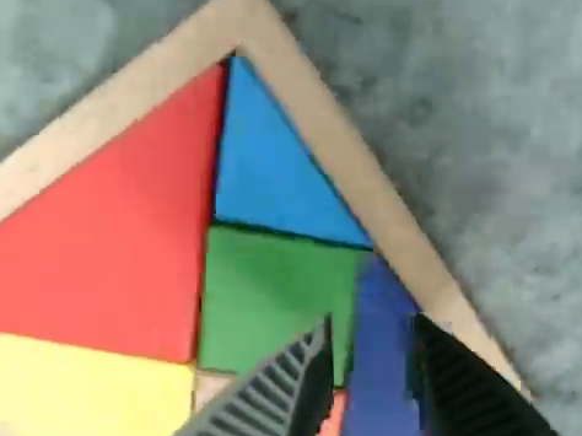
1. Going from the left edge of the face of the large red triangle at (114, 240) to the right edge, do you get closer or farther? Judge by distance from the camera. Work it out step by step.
Normal (right, down, forward): [-0.17, 0.28, -0.95]
Result: closer
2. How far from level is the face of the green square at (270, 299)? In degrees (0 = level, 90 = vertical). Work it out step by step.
Normal (right, down, forward): [-0.17, 0.28, -0.95]
Up: [-0.18, 0.26, -0.95]
Result: 1°
